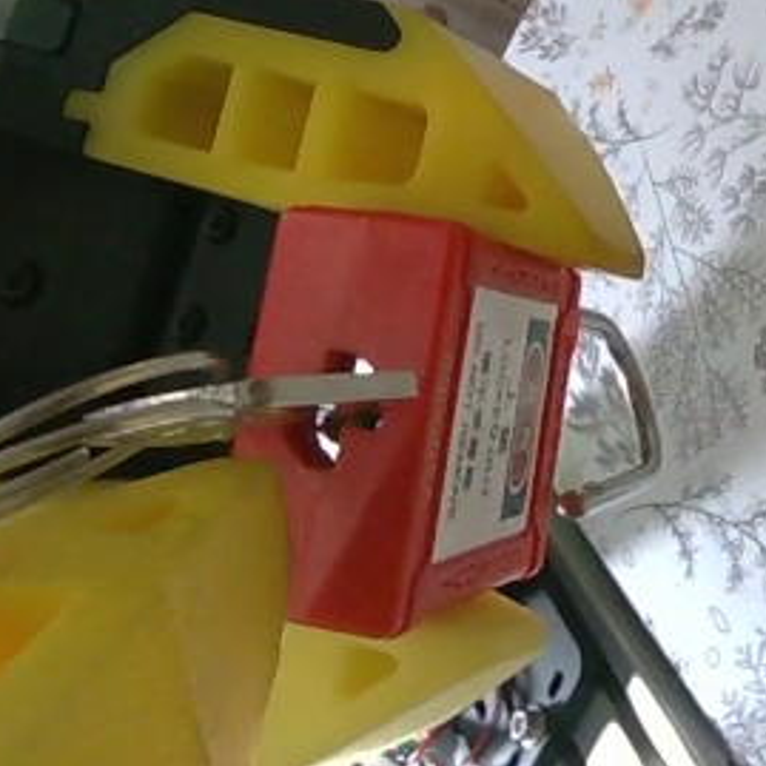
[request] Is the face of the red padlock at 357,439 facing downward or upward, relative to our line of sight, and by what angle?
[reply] 0 deg
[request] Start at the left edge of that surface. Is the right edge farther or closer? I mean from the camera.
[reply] closer
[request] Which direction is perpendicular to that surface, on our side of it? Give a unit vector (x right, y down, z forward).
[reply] [-0.40, -0.04, -0.92]
